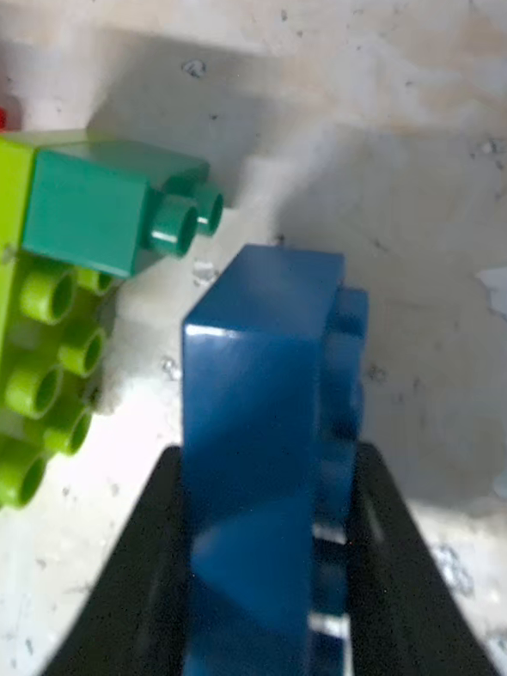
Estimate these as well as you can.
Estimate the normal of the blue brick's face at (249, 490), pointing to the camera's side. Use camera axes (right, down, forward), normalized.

(-0.17, 0.40, -0.90)

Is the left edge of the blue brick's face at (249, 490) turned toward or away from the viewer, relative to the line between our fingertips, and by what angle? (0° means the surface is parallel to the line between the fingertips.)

away from the viewer by 10 degrees

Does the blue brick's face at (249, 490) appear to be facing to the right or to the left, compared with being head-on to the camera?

to the left

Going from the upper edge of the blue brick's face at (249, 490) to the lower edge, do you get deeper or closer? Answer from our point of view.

deeper

